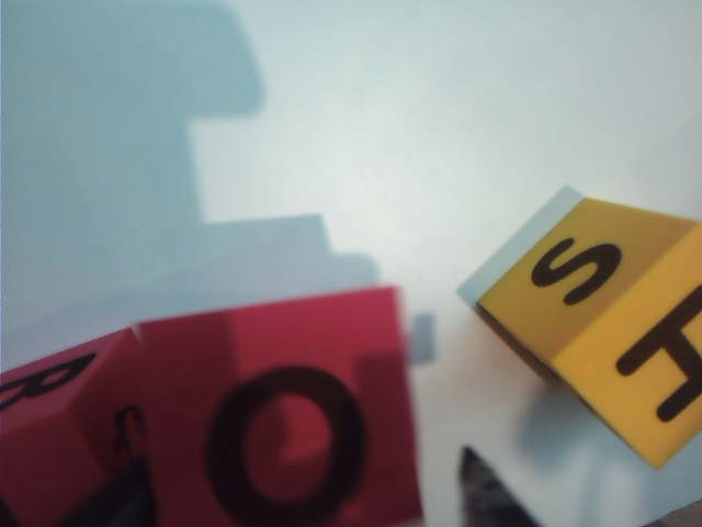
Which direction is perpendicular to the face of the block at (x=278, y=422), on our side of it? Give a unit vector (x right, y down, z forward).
[0.16, -0.07, -0.98]
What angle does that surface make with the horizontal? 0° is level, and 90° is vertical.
18 degrees
